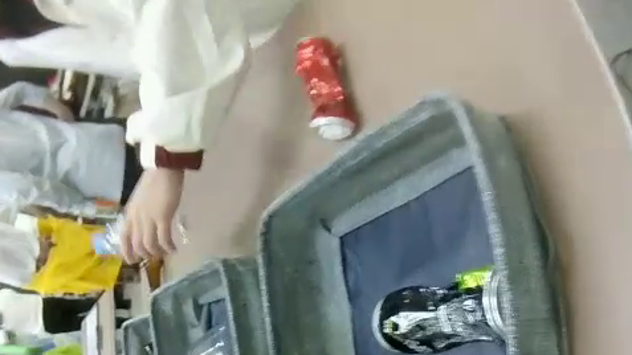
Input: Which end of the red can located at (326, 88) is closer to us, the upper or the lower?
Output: The lower end.
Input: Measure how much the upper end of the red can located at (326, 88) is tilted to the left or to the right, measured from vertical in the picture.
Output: To the left by 17°.
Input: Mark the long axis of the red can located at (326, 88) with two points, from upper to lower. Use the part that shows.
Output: (310, 37) and (340, 139)
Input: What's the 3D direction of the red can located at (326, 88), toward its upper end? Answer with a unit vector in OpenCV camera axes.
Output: x=-0.20, y=-0.89, z=0.41
